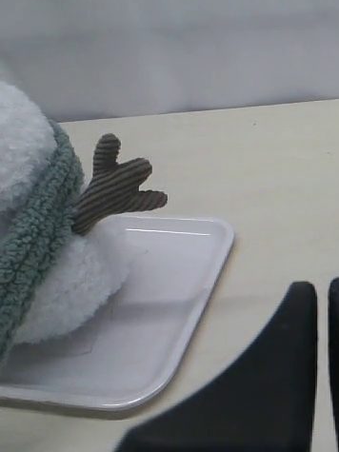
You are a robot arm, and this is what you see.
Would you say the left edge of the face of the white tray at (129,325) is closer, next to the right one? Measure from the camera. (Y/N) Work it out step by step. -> Normal (right, down, forward): x=-0.21, y=-0.79, z=-0.57
Result: N
